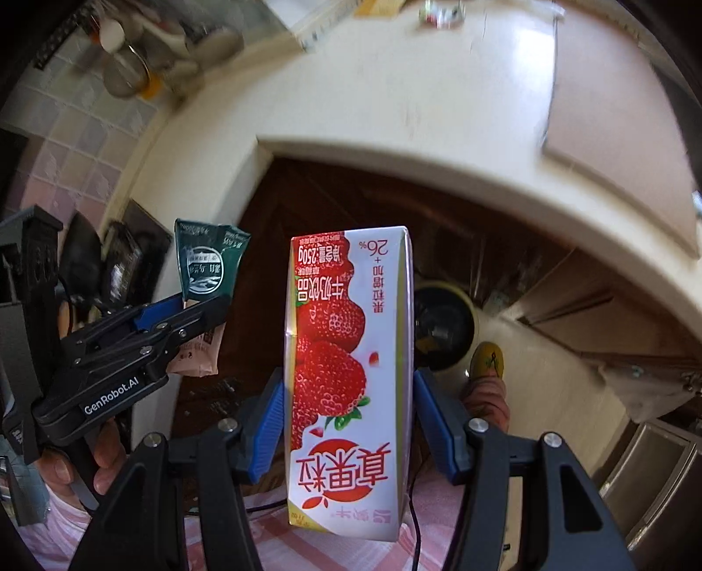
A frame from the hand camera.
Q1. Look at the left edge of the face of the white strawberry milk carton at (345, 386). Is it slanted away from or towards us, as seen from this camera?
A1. Away

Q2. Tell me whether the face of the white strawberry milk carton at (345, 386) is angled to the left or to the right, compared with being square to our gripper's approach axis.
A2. Left

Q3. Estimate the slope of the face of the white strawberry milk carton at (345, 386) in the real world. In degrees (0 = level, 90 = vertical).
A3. 12 degrees

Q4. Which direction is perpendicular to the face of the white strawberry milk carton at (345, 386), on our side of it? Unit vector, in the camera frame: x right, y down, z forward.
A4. x=-0.21, y=-0.26, z=-0.94

